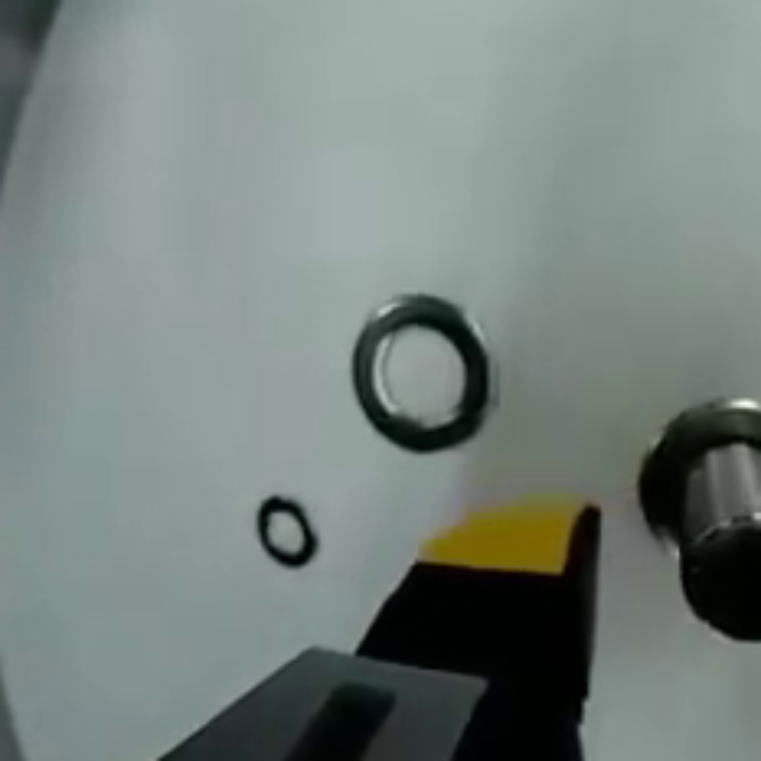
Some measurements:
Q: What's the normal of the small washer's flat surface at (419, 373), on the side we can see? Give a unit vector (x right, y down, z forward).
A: x=-0.44, y=0.07, z=-0.90
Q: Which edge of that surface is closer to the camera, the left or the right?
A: Right.
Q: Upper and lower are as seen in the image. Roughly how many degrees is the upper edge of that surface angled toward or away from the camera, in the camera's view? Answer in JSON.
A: {"direction": "toward", "degrees": 4}
